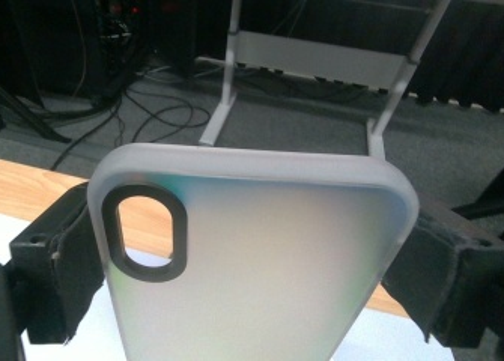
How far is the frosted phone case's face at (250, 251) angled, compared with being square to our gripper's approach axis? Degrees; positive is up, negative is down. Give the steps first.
Normal (right, down, forward): [0.08, 0.55, -0.83]
Fingers: [-0.14, -0.31, 0.94]
Result: -15

